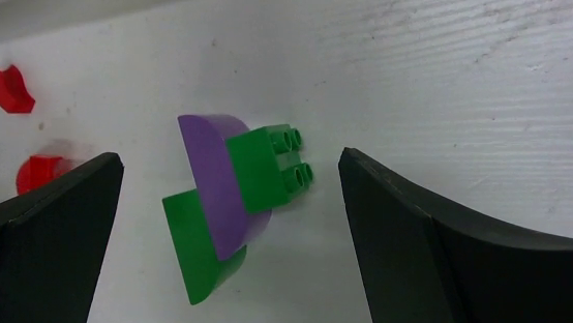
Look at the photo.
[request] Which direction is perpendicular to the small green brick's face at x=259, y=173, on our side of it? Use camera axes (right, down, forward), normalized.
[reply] (-0.28, 0.13, -0.95)
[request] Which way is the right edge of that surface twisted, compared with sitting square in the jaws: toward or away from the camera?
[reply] toward
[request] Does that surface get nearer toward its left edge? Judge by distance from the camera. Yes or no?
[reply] no
